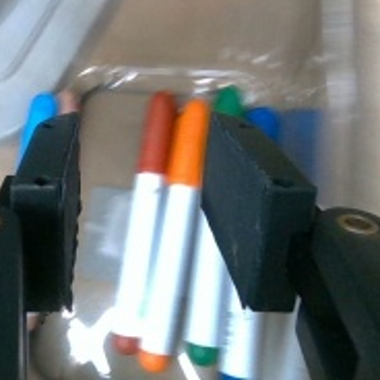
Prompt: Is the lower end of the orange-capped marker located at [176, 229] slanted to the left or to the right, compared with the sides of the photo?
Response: left

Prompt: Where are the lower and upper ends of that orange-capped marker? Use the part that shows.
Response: [153, 372] and [197, 99]

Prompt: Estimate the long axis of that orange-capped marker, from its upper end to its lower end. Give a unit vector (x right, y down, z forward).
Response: [-0.16, 0.98, -0.15]

